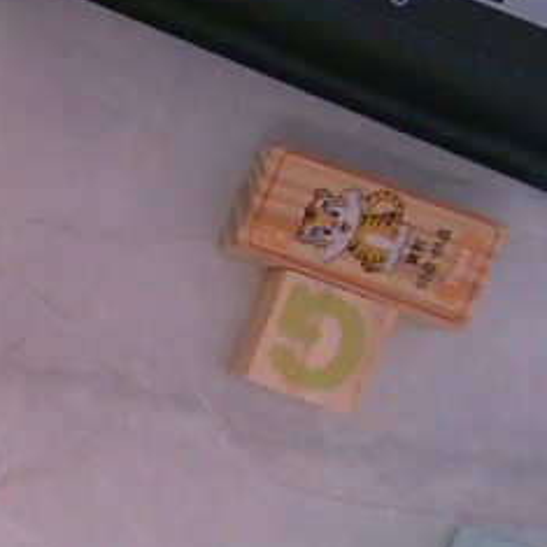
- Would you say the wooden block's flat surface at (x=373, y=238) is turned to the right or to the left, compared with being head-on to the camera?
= right
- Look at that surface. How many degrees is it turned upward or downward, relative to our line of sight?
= up by 5°
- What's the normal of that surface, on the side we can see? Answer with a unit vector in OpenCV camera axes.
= (0.34, -0.05, -0.94)
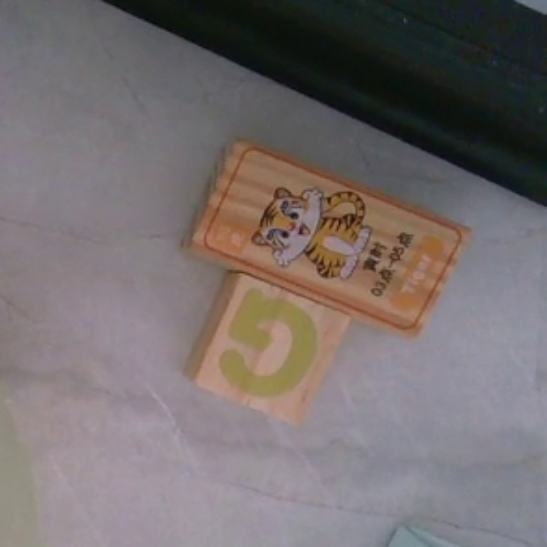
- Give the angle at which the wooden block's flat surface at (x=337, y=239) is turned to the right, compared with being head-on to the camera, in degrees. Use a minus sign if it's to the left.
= 21
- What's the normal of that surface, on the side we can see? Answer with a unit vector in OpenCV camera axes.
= (0.29, 0.00, -0.96)
